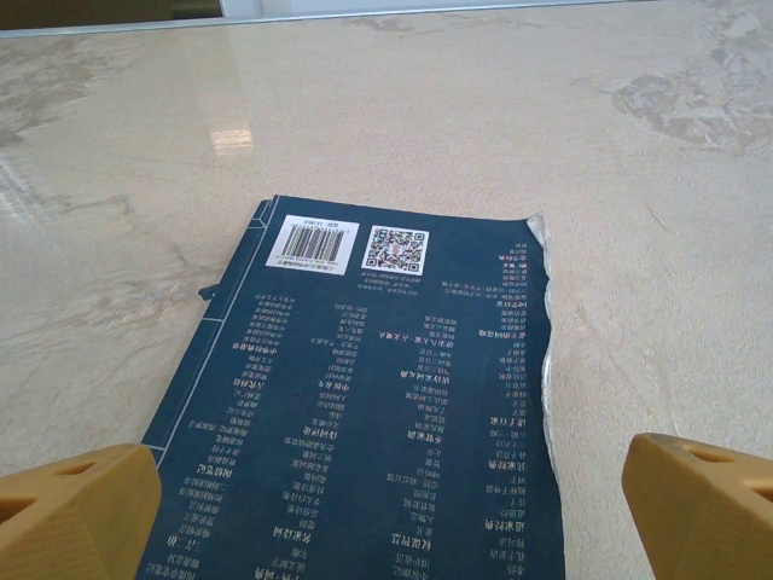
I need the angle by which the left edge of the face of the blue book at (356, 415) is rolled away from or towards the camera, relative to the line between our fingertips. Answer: 0°
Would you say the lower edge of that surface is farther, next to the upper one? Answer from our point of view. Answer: nope
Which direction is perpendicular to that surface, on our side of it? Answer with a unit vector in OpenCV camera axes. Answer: x=0.00, y=-0.58, z=-0.81
